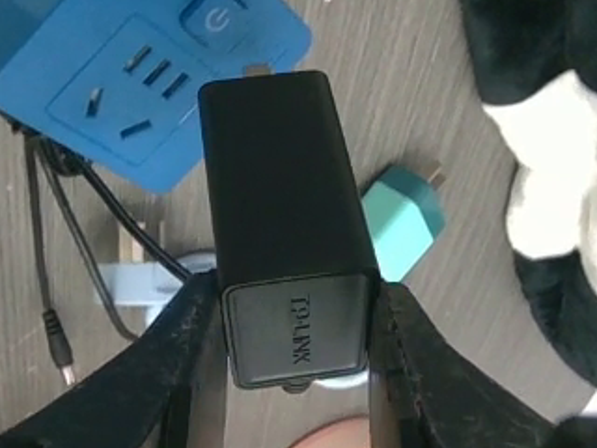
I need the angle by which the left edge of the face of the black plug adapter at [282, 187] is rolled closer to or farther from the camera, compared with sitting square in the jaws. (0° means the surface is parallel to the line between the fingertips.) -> 1 degree closer
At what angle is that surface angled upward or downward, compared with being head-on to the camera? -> 43 degrees up
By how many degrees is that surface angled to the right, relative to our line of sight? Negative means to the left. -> 0
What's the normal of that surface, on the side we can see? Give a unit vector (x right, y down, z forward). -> [0.02, -0.64, -0.77]
